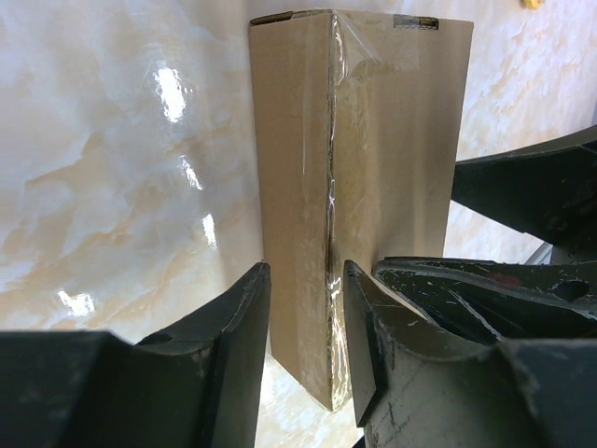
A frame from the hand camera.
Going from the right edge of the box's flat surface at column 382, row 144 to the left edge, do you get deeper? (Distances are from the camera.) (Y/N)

N

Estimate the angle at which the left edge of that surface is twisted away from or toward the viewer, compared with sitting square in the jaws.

39 degrees toward

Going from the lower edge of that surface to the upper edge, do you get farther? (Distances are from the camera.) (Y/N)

N

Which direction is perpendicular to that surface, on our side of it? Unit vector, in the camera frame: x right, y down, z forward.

(0.61, 0.31, -0.73)

